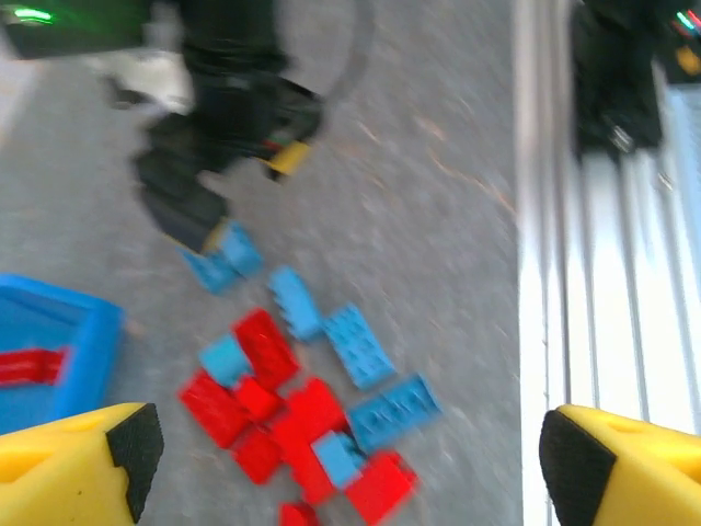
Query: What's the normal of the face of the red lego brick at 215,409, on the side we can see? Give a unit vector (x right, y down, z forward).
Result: (-0.24, -0.40, -0.89)
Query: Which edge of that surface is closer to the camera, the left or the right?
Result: Right.
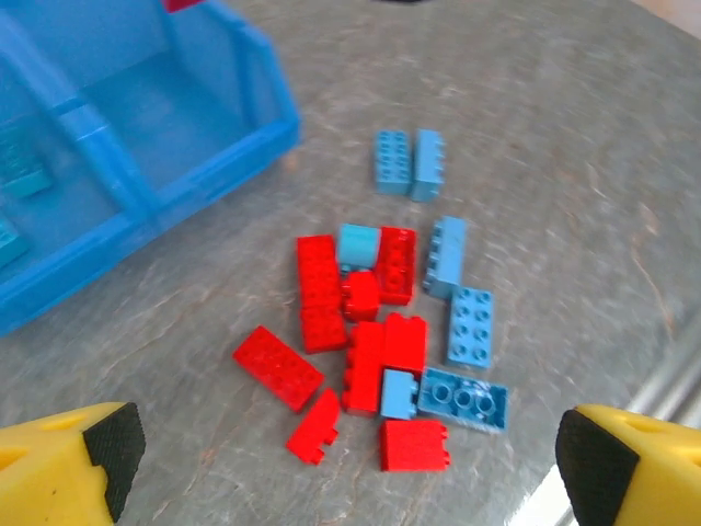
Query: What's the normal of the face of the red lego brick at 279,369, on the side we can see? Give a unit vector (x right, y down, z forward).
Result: (0.09, -0.47, -0.88)
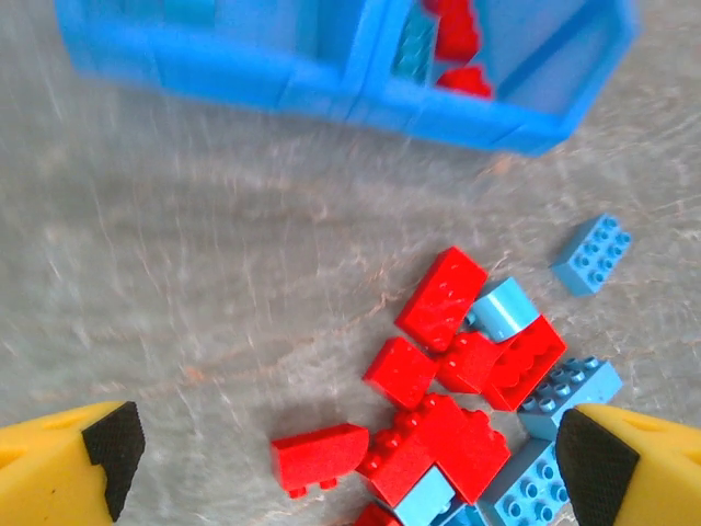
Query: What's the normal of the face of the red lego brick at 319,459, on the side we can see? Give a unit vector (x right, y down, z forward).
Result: (0.30, -0.25, -0.92)
